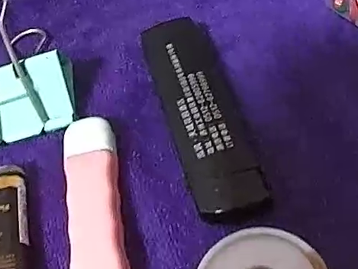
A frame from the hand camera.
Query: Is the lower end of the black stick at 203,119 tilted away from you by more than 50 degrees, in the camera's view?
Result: No.
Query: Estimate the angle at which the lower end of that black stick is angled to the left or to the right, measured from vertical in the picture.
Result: Right by 20 degrees.
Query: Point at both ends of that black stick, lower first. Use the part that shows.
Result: 240,218 and 167,20
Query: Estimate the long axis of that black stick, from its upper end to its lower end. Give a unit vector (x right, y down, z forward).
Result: x=0.27, y=0.79, z=-0.55
